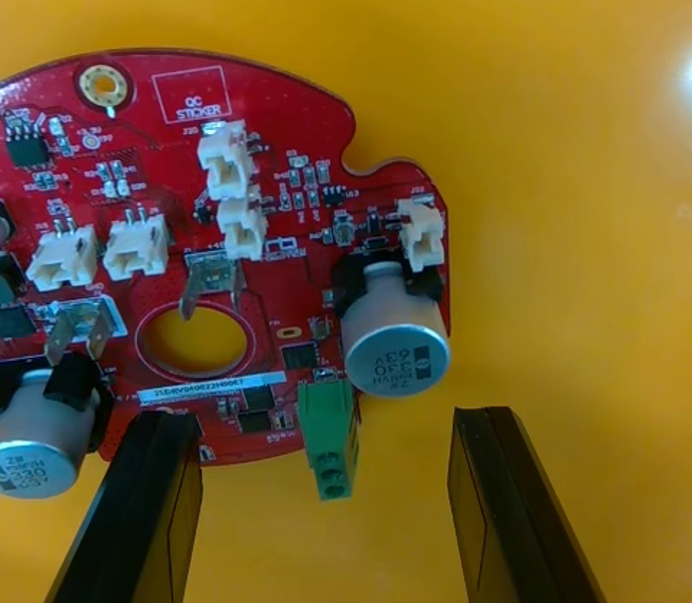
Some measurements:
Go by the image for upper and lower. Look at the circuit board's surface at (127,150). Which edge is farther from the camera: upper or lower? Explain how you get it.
Normal (right, down, forward): [0.10, 0.69, -0.72]
Result: lower
